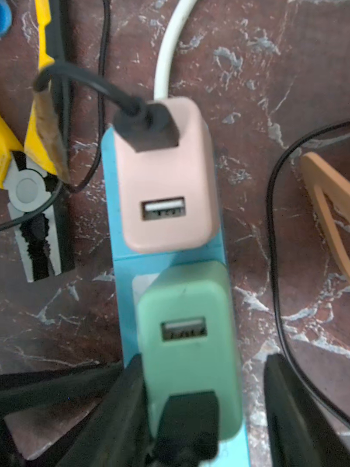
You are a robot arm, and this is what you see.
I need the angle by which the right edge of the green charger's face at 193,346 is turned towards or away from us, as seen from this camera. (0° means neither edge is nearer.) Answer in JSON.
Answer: {"direction": "towards", "degrees": 3}
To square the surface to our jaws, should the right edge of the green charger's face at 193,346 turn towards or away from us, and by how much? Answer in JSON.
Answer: {"turn": "none", "degrees": 0}
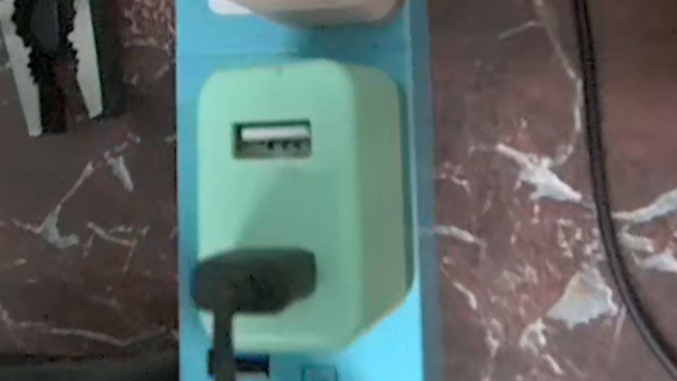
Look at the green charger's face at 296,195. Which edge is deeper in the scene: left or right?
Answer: left
